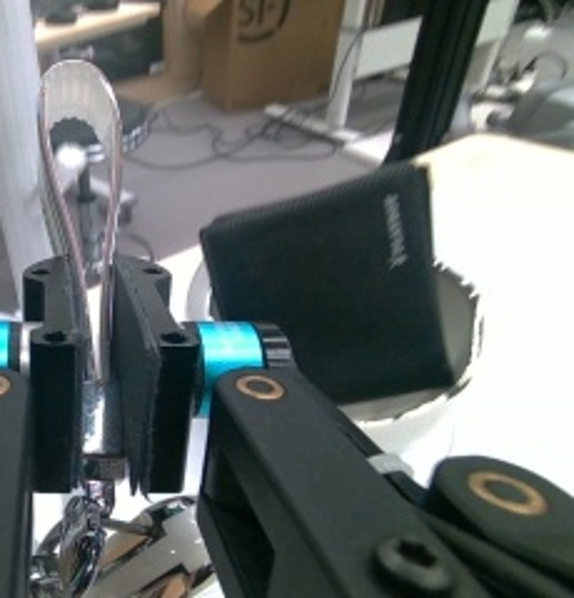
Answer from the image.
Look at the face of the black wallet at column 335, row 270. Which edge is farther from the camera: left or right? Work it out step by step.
Normal (right, down, forward): [0.30, 0.35, -0.89]
Result: The right edge
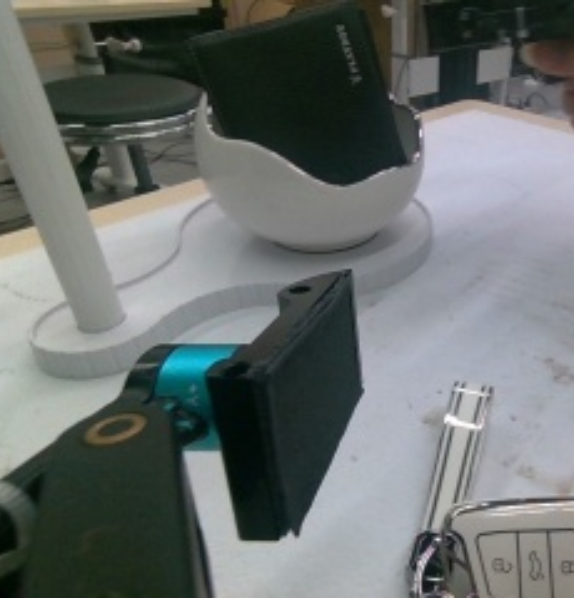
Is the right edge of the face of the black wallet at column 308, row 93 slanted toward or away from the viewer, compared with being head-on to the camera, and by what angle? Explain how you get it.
Normal (right, down, forward): [0.17, 0.27, -0.95]
Result: Away from the viewer by 12 deg
